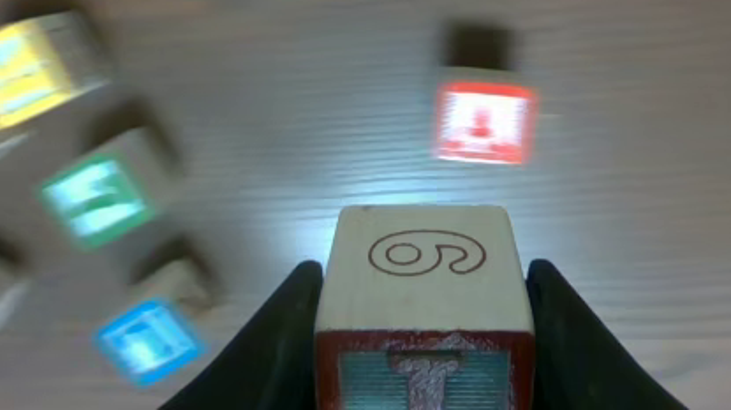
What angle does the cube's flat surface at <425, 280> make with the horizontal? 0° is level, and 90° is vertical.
81°

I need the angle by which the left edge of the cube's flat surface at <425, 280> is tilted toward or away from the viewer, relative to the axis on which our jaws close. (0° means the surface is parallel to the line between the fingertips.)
2° away

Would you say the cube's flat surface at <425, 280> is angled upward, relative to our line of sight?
yes

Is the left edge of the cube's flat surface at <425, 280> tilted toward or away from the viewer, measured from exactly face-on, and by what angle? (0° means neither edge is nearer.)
1° away

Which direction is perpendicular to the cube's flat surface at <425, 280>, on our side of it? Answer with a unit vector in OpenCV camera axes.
x=-0.06, y=-0.84, z=-0.54

